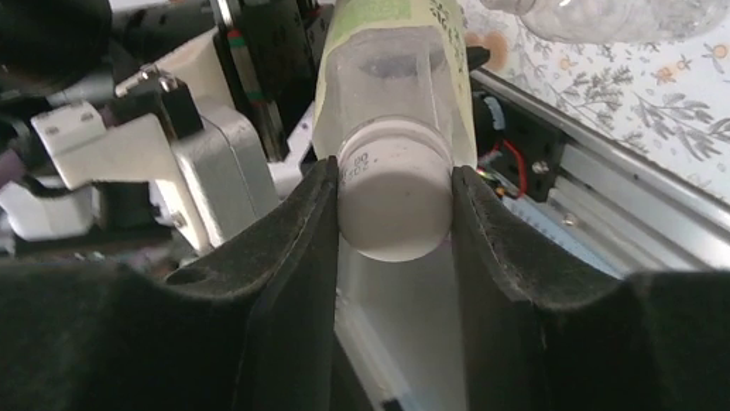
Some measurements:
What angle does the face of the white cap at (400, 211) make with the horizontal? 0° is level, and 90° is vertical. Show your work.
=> Normal (right, down, forward): [-0.04, 0.54, -0.84]
Up: [-0.91, 0.13, -0.38]
Result: 65 deg
